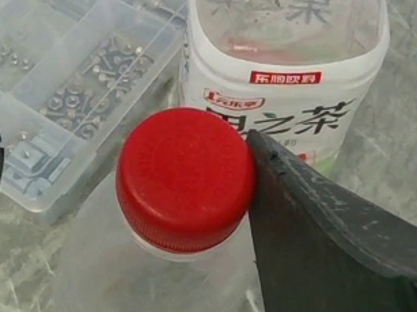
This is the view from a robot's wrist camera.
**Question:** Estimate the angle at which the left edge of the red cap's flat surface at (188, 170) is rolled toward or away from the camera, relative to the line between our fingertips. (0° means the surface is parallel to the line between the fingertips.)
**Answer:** 1 degree toward

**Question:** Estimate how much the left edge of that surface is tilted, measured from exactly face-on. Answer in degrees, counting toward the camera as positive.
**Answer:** 5

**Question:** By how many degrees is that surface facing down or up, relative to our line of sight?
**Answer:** 24 degrees up

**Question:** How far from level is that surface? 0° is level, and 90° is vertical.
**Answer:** 4 degrees

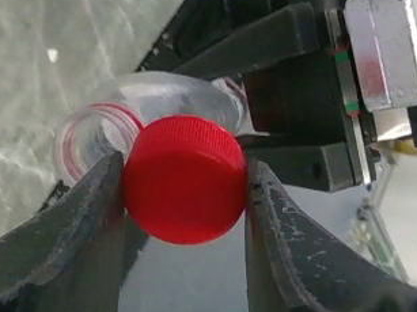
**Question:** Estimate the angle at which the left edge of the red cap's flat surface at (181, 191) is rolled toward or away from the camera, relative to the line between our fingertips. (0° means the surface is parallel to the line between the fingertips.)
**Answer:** 1 degree away

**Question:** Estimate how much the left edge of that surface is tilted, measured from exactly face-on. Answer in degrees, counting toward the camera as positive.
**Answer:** -4

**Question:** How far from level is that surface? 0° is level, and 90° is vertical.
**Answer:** 53 degrees

